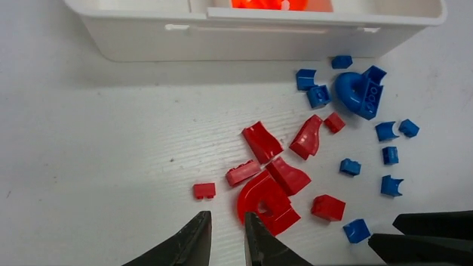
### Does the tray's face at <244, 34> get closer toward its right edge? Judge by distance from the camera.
No

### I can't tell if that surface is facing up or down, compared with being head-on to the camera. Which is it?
Down

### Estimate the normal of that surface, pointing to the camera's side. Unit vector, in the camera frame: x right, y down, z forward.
[0.14, 0.97, -0.20]

